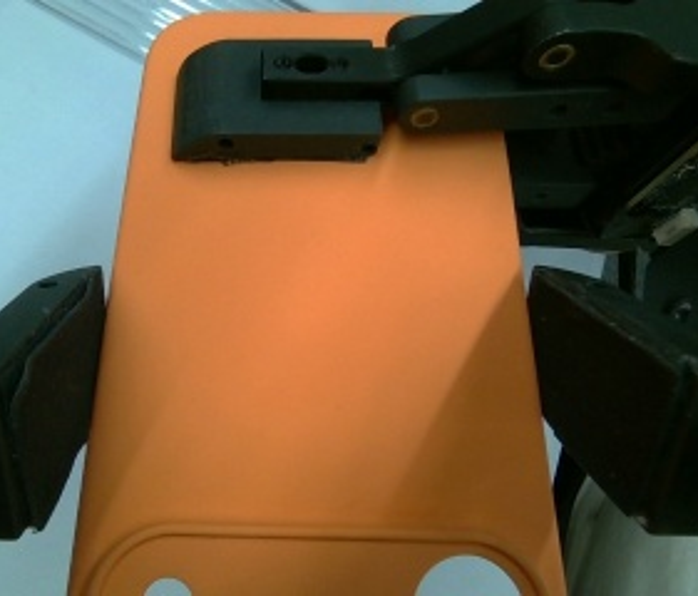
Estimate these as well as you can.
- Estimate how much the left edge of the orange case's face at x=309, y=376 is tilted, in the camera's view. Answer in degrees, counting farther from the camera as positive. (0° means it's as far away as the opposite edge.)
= -5
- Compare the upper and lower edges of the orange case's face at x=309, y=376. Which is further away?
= the upper edge
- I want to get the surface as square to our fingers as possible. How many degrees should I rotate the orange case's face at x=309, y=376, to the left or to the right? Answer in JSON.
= {"turn": "left", "degrees": 2}
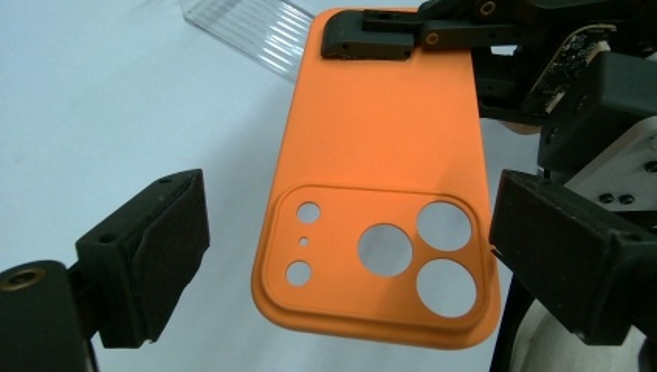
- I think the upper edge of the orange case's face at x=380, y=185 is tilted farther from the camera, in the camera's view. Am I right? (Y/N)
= Y
